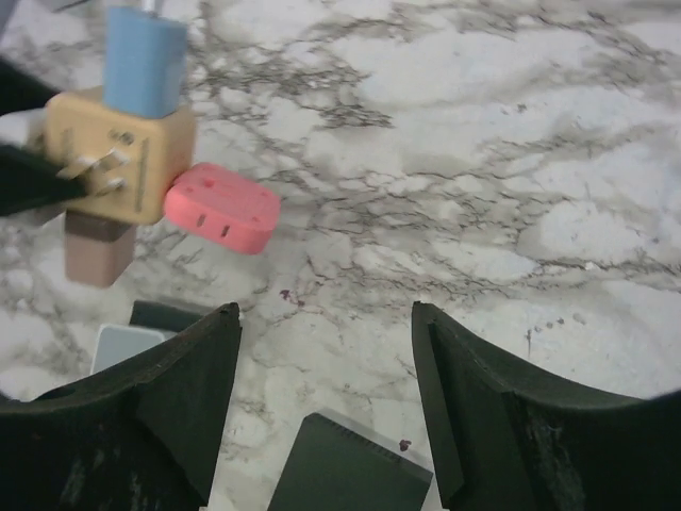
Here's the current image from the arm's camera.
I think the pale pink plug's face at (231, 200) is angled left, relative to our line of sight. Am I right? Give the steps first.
Normal (right, down, forward): x=0.40, y=-0.74, z=-0.54
Result: no
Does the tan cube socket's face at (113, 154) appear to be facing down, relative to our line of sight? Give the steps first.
Normal (right, down, forward): x=0.05, y=0.41, z=-0.91
Result: yes
